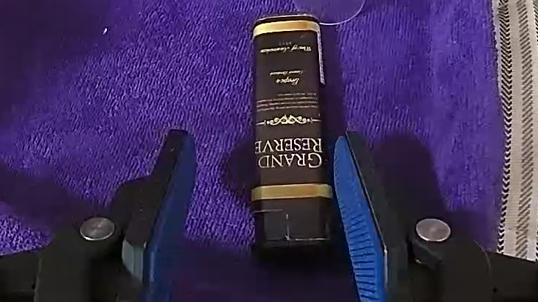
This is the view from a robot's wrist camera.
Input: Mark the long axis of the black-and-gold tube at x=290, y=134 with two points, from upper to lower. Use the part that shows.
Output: x=281, y=15 and x=297, y=252
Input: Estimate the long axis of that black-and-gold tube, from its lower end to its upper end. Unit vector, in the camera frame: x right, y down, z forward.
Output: [-0.04, -0.95, 0.32]
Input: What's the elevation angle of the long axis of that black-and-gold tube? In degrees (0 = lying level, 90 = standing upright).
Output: 1°
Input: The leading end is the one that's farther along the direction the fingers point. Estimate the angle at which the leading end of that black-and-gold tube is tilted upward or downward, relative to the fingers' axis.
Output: 41° up
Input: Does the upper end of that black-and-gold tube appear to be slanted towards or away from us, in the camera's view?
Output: away
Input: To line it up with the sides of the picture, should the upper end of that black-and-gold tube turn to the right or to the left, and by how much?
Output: turn it 4° right
